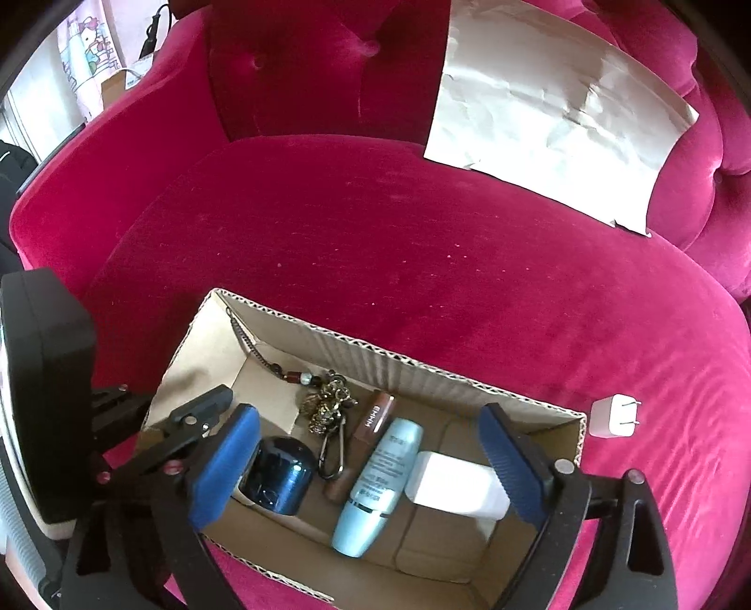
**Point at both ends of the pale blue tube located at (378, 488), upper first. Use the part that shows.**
(410, 420) and (344, 554)

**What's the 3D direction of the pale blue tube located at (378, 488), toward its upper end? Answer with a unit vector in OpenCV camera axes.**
[0.41, -0.78, 0.47]

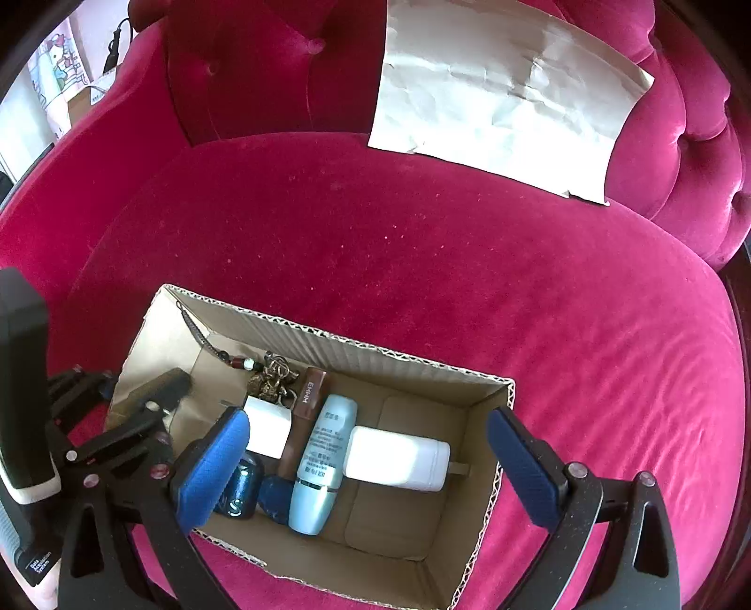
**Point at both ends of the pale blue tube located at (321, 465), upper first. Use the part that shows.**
(342, 396) and (301, 533)

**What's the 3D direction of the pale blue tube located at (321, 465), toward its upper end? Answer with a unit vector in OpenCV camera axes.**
[0.26, -0.85, 0.47]

